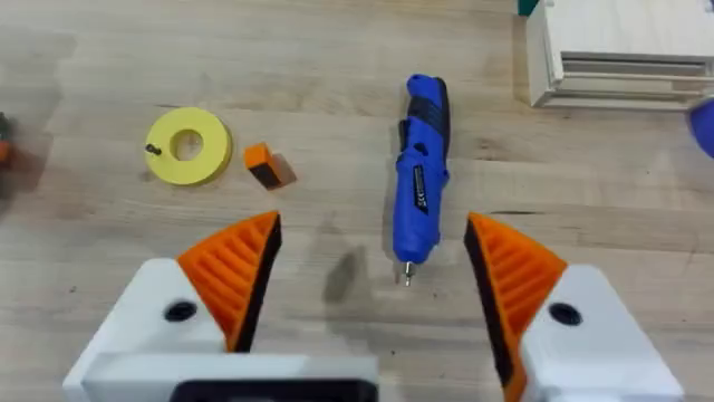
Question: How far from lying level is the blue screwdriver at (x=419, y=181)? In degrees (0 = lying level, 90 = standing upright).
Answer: 2°

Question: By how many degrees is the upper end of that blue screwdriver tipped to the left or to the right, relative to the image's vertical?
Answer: right by 6°

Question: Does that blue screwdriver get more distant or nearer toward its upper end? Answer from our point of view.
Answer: more distant

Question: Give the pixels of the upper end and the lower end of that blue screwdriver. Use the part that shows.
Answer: (x=430, y=74) and (x=409, y=285)

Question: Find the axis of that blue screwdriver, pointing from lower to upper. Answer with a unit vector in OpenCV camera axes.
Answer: [0.13, -0.96, 0.23]

